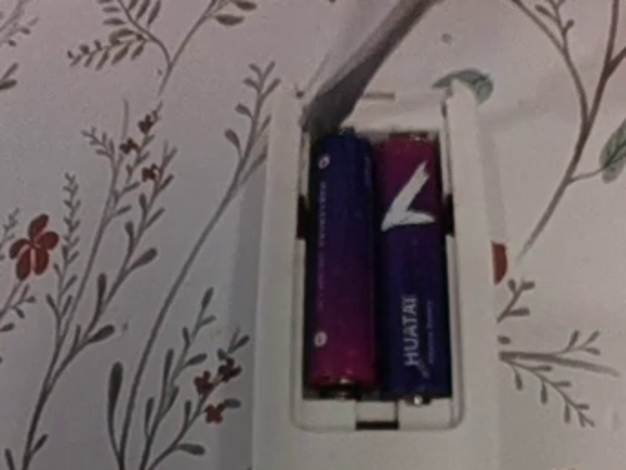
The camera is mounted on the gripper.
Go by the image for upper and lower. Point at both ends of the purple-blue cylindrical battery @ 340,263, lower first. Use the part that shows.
338,394 and 343,132
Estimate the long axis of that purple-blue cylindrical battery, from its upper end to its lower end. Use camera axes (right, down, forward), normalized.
[-0.03, 0.88, -0.47]
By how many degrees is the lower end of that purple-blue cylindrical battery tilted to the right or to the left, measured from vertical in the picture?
Left by 1 degree
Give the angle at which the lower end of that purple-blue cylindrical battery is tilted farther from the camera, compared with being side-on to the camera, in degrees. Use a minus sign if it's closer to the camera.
-26
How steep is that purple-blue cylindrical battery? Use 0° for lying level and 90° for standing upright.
7 degrees
